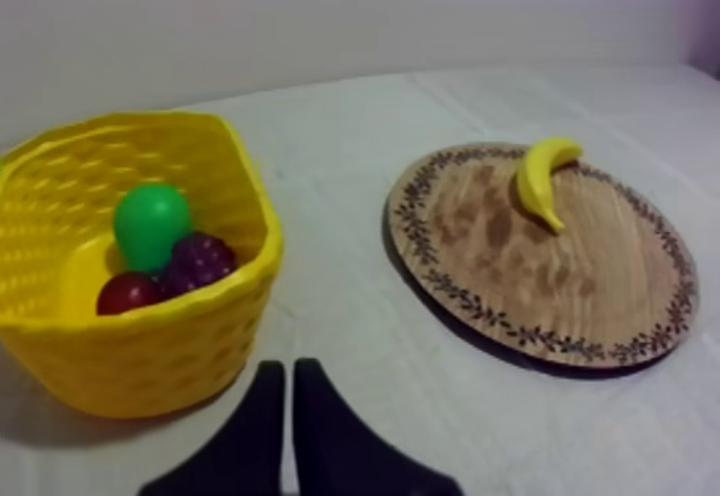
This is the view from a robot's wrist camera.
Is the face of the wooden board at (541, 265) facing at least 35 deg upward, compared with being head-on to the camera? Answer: yes
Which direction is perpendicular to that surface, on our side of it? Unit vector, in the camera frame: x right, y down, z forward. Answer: (0.02, -0.77, -0.63)
